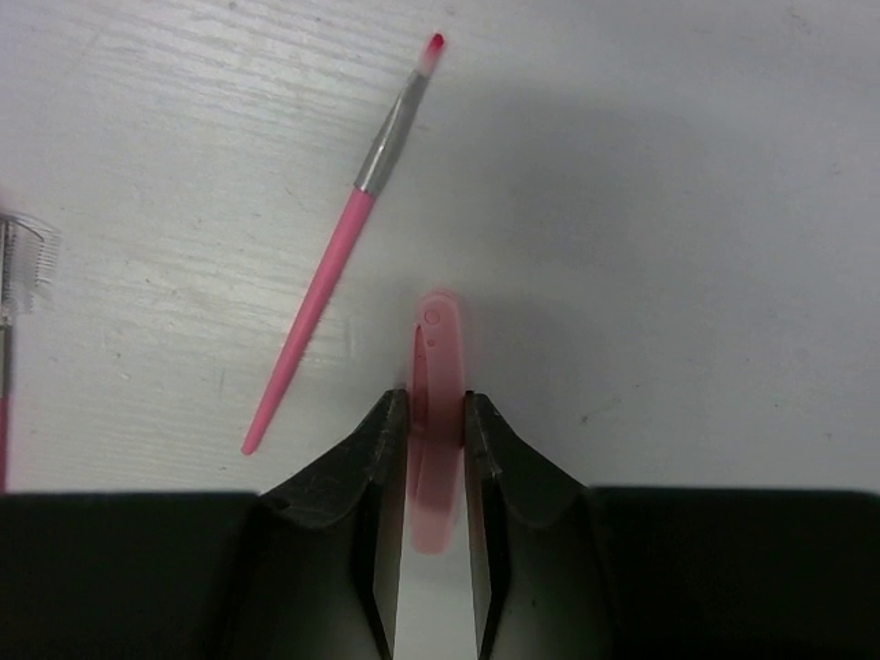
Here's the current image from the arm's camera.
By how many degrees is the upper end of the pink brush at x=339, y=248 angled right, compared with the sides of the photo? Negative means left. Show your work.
Ends: upper x=439, y=33; lower x=245, y=454
Result: 25
